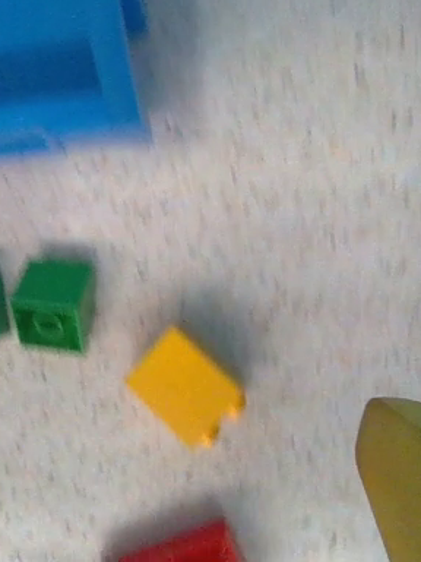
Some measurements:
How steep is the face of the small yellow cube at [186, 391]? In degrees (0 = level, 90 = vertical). 0 deg
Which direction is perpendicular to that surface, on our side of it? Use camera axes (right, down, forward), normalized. [-0.03, 0.01, -1.00]
